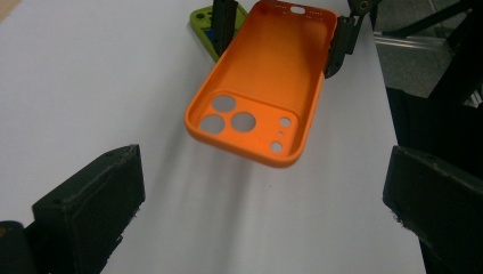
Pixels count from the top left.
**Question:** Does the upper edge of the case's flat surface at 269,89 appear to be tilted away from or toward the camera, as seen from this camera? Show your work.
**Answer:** Normal (right, down, forward): x=0.01, y=-0.51, z=-0.86
Result: away

